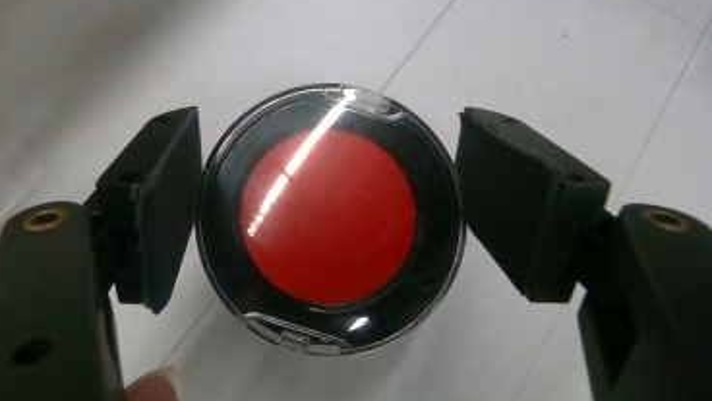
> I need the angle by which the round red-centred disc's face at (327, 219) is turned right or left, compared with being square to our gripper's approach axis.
right by 1°
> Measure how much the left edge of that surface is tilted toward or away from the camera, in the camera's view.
toward the camera by 4°
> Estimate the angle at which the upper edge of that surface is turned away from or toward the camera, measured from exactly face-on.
away from the camera by 5°
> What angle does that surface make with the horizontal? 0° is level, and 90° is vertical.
8°
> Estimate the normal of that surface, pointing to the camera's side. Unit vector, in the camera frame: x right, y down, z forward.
x=0.13, y=-0.14, z=-0.98
